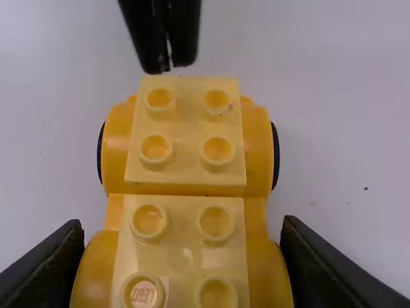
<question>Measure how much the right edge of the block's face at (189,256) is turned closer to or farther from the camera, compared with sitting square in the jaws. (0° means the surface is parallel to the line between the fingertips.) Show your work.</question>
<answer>Normal (right, down, forward): x=0.03, y=-0.46, z=-0.89
Line between the fingertips: x=1.00, y=-0.01, z=0.07
Result: closer by 1 deg</answer>
